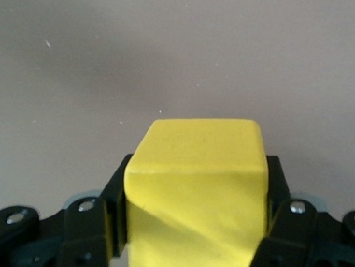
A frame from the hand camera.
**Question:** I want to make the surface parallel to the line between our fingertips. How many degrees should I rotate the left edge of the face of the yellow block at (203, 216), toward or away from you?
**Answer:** 0 degrees

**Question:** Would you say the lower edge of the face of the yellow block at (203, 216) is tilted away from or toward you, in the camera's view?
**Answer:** away from me

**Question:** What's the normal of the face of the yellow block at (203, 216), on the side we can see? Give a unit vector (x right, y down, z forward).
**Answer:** (-0.13, 0.33, -0.93)

